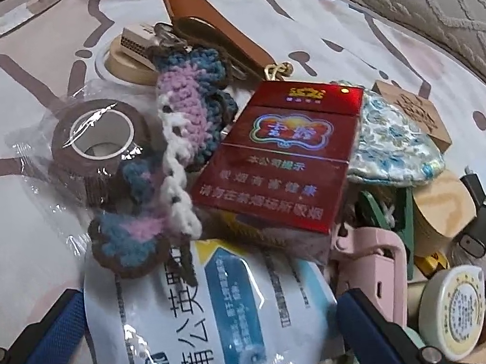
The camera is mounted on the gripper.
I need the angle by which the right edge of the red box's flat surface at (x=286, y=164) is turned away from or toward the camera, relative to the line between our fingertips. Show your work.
Normal (right, down, forward): x=-0.21, y=-0.63, z=-0.75
Line between the fingertips: x=0.99, y=0.01, z=0.12
Result: Toward by 18°
